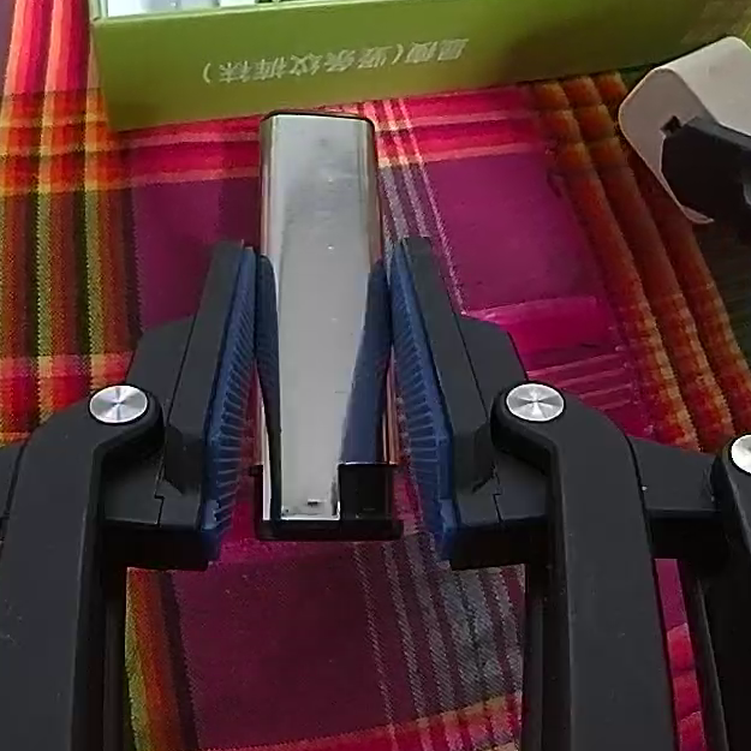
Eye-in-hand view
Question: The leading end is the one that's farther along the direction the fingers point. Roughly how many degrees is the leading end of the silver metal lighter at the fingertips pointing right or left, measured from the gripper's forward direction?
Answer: 2 deg left

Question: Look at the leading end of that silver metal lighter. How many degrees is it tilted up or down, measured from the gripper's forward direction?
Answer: 35 deg up

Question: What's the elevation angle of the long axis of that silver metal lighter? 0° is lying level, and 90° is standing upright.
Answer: 0 deg

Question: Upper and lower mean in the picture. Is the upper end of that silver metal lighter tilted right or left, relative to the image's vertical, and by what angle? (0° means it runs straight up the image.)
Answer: 2 deg left

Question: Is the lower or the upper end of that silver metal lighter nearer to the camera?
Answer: the lower end

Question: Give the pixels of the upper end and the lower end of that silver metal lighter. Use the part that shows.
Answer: (314,112) and (330,542)

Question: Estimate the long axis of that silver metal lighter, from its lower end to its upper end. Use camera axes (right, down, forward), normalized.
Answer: [-0.07, -0.96, 0.28]

